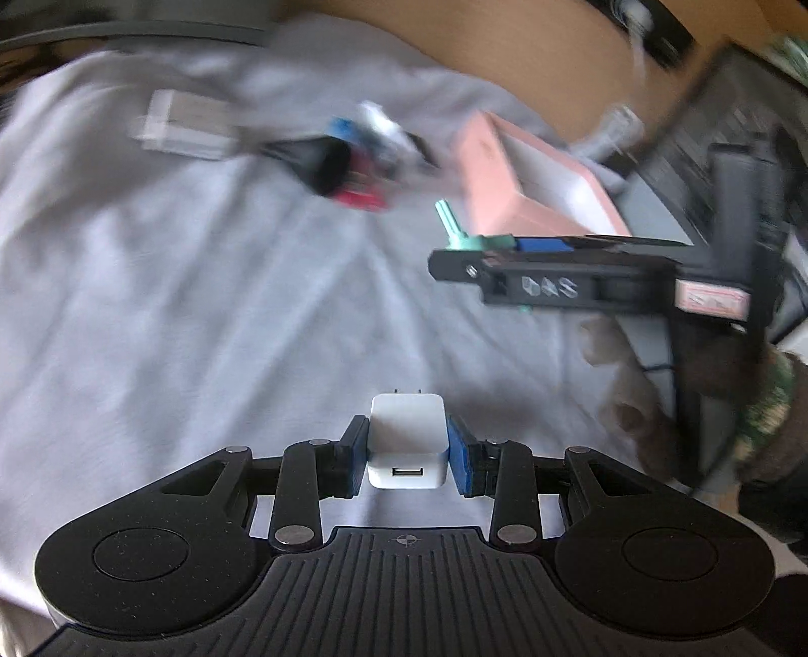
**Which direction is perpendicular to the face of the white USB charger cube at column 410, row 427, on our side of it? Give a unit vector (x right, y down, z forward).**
[0.00, -0.81, -0.59]

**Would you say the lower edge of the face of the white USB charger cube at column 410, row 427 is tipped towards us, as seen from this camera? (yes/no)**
yes

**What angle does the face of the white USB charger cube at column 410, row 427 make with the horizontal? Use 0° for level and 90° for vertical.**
28 degrees

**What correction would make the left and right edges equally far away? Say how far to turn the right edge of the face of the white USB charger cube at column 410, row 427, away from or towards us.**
turn it towards us by 1 degree

